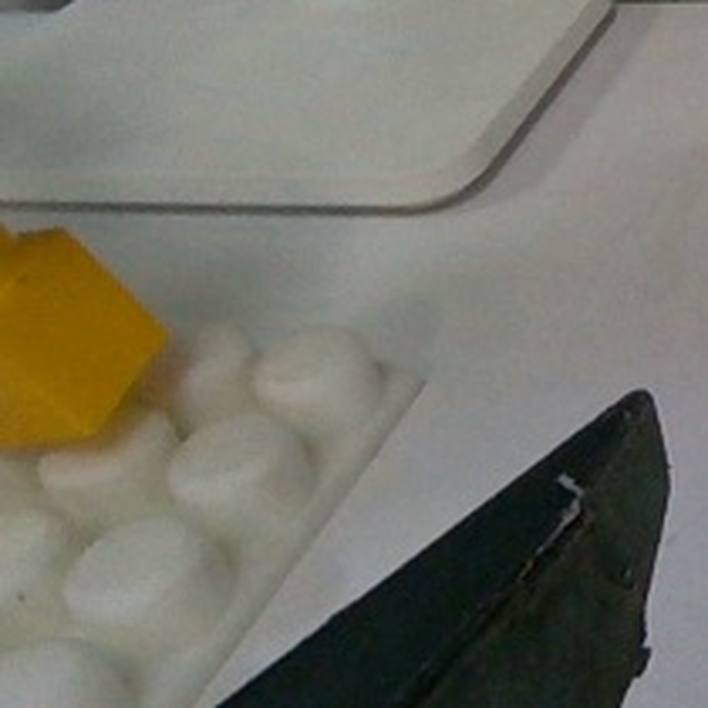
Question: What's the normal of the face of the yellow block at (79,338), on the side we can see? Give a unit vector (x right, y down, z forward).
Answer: x=0.75, y=-0.23, z=-0.62

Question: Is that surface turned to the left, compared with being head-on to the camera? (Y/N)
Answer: N

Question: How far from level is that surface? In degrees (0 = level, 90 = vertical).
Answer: 72 degrees

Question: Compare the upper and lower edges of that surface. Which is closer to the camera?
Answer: lower

